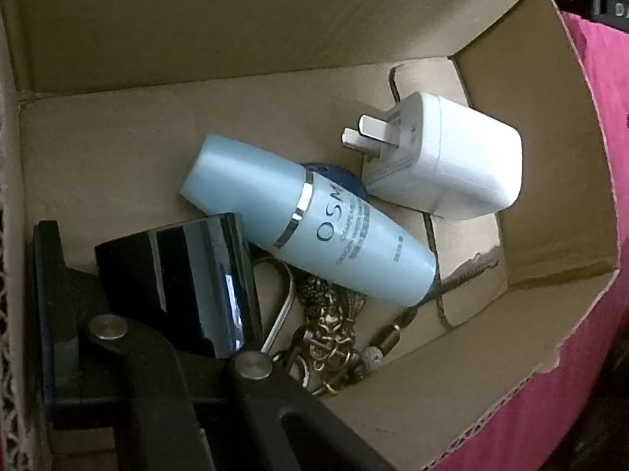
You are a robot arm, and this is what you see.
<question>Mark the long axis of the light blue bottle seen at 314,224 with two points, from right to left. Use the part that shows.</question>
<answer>429,290 and 195,158</answer>
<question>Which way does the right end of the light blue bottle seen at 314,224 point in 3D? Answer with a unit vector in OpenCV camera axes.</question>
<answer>(0.81, 0.44, 0.39)</answer>
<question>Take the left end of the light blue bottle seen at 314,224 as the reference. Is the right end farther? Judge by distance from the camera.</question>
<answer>Yes.</answer>
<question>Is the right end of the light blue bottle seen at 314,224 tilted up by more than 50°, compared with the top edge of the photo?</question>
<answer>No.</answer>
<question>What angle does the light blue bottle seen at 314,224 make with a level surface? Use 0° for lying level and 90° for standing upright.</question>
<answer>3°.</answer>
